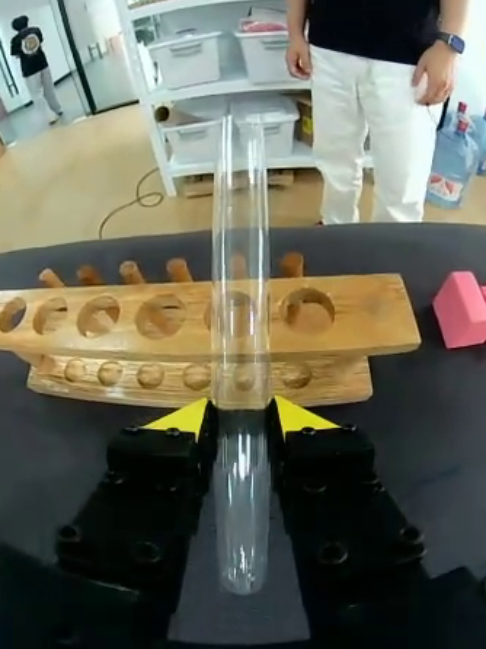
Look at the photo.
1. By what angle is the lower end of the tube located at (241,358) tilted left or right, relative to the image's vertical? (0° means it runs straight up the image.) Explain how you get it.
Ends: lower (245,594); upper (241,117)
Result: 0°
